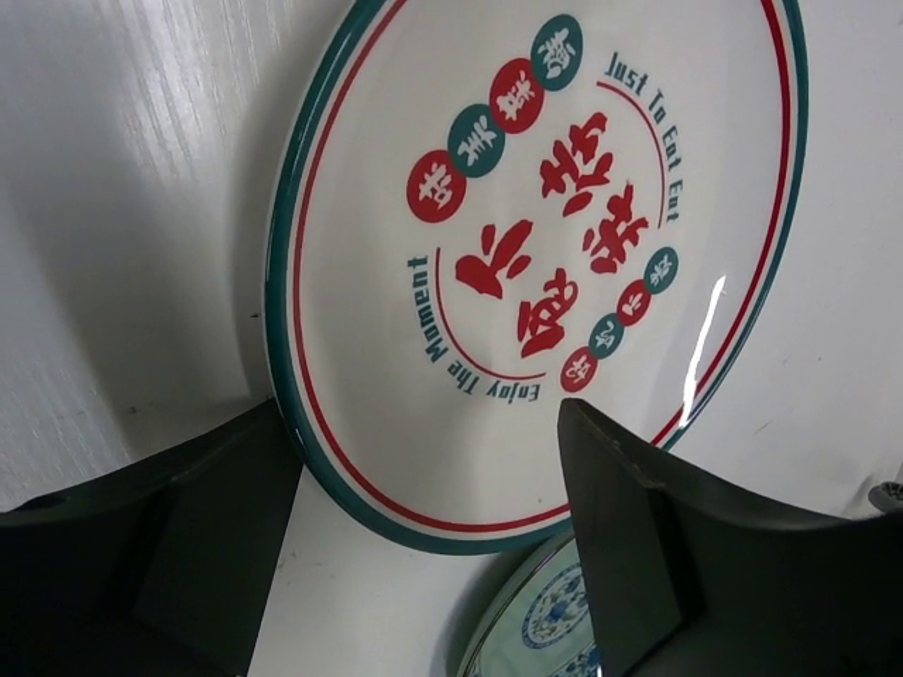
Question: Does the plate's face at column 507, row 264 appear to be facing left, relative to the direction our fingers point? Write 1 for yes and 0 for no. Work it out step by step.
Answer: Normal (right, down, forward): x=0.54, y=0.38, z=-0.75
Fingers: x=0.01, y=-0.77, z=0.64
Result: 0

